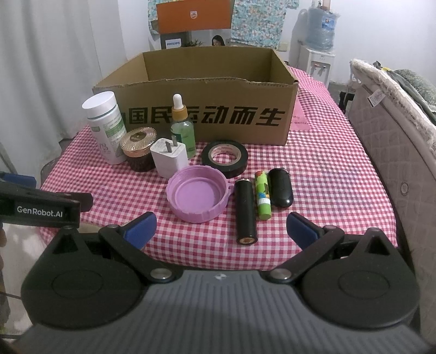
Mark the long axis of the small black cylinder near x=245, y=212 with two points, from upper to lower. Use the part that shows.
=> x=242, y=179 and x=247, y=245
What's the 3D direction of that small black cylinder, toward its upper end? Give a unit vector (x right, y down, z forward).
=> [0.02, -0.75, 0.67]
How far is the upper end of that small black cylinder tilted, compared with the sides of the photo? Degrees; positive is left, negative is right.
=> 4
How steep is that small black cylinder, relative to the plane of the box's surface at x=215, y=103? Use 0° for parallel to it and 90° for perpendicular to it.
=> 85 degrees
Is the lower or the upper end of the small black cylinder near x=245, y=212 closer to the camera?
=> lower
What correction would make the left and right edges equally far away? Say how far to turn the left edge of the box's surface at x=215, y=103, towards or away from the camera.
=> turn it 7 degrees towards the camera
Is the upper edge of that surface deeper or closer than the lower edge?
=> closer
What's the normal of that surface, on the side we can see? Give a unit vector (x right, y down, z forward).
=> [-0.09, 0.77, -0.63]
